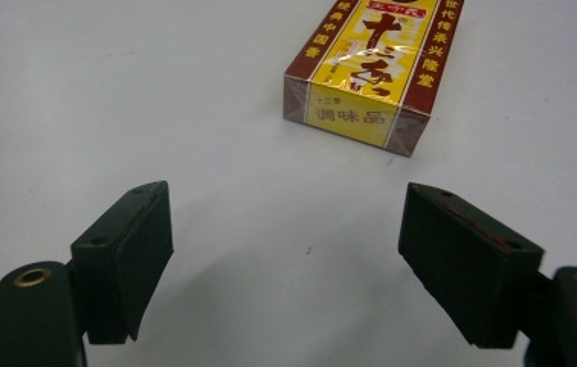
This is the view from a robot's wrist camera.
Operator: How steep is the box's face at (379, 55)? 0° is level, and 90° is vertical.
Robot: 0 degrees
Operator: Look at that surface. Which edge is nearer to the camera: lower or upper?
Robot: The lower edge
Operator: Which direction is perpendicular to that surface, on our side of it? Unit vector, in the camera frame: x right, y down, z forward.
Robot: [0.04, -0.58, -0.81]
